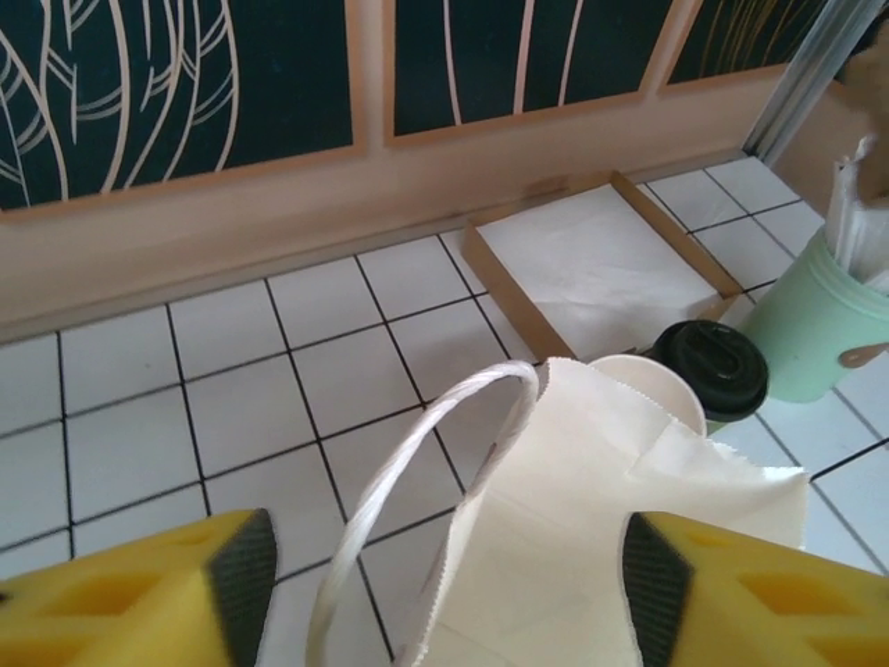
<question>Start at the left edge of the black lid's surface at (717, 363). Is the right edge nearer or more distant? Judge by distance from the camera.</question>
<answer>More distant</answer>
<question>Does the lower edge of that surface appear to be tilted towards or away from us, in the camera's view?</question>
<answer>Towards</answer>
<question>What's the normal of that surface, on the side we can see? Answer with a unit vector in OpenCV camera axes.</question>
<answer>x=0.10, y=-0.52, z=-0.85</answer>
